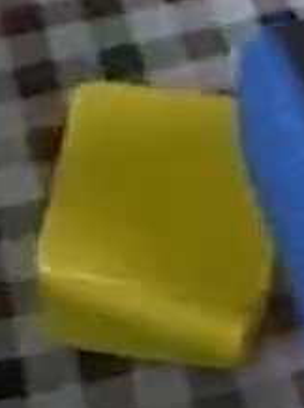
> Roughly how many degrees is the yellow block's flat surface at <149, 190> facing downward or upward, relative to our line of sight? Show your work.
Normal (right, down, forward): (0.03, -0.50, -0.87)
Result: up by 31 degrees
